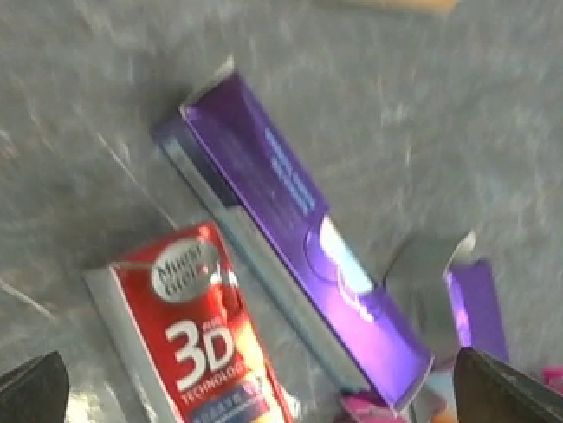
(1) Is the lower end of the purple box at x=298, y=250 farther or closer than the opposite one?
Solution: Farther.
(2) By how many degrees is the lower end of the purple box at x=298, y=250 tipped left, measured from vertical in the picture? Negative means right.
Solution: -33
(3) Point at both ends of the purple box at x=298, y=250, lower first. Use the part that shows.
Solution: x=402, y=407 and x=194, y=91
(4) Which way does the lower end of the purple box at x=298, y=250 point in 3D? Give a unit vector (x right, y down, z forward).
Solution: x=0.54, y=0.82, z=0.20
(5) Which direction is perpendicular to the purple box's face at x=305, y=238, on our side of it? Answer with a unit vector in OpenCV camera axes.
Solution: x=0.52, y=-0.13, z=-0.85
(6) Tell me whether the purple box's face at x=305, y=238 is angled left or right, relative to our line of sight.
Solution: Right.
